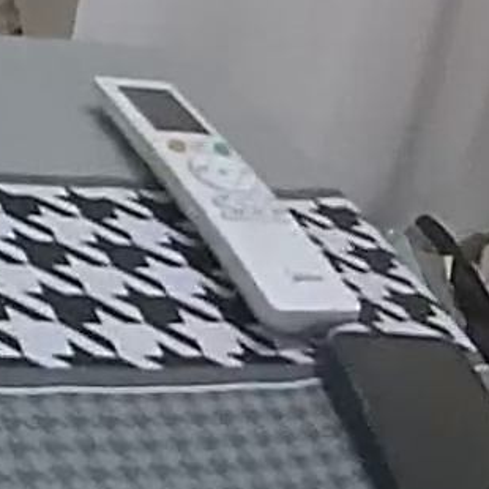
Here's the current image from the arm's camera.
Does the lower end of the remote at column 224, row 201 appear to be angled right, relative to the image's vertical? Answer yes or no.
Yes

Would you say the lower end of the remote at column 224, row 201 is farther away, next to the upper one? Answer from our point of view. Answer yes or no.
No

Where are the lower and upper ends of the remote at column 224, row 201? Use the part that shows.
column 325, row 346 and column 111, row 64

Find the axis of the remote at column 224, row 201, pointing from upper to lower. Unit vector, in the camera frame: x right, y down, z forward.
(0.46, 0.56, -0.68)

